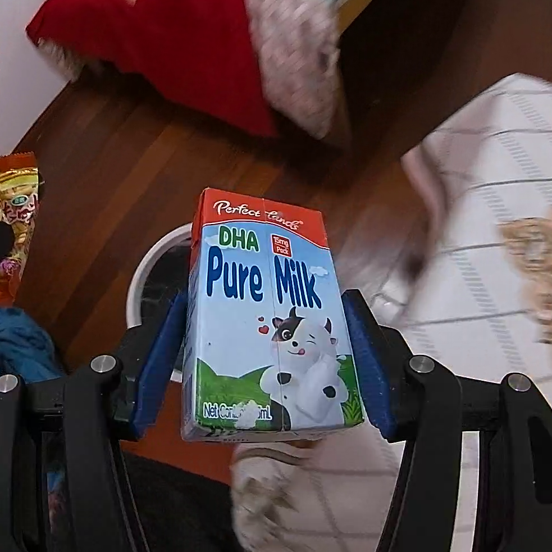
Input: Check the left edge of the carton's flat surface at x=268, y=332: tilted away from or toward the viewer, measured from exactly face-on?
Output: toward
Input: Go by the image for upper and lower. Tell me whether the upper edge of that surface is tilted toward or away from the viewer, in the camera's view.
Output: away
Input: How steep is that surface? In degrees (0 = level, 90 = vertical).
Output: 40°
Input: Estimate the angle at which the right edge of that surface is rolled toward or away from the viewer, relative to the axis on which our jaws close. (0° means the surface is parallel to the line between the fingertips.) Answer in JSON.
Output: {"direction": "away", "degrees": 18}
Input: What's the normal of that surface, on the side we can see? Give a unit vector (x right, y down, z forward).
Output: [0.34, -0.53, -0.78]
